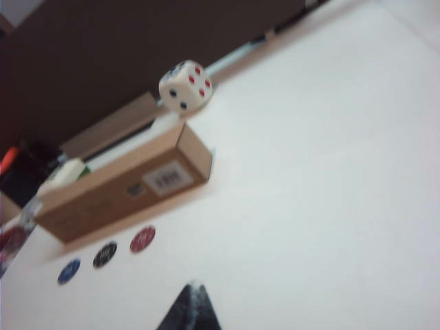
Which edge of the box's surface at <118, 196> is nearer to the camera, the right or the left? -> Right.
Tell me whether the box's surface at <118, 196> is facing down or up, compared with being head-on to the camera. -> Down.
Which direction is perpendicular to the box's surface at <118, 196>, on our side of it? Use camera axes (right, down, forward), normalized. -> [-0.12, 0.60, -0.79]
